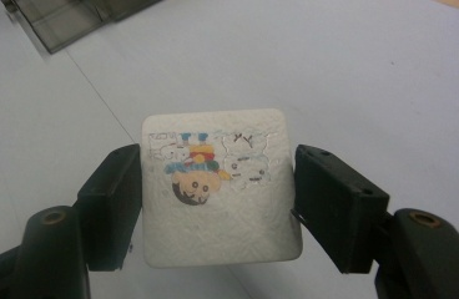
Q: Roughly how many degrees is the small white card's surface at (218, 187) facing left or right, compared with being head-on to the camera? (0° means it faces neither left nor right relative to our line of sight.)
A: right by 5°
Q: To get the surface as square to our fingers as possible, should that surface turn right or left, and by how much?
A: 0°
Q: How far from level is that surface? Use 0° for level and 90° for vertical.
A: 22°
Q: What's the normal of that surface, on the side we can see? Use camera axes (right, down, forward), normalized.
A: x=0.13, y=-0.20, z=-0.97
